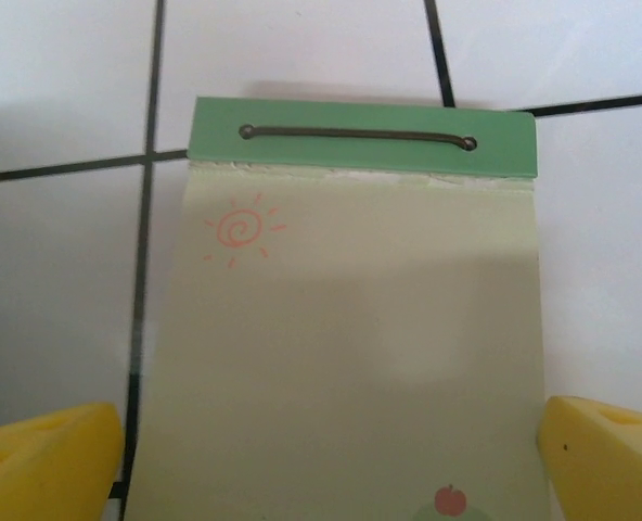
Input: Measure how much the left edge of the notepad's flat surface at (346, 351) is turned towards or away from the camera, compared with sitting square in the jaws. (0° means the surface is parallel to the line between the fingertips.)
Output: away by 1°
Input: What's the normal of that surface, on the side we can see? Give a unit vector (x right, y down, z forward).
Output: x=-0.04, y=-0.32, z=-0.95
